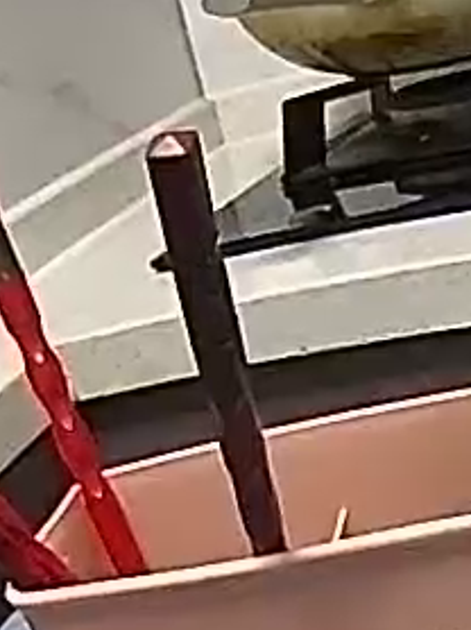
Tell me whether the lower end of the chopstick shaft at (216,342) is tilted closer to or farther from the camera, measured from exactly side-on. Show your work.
Ends: lower (272,555); upper (166,130)
Axis, upper to lower (right, down, forward): (0.19, 0.75, 0.63)
Result: Farther from the camera.
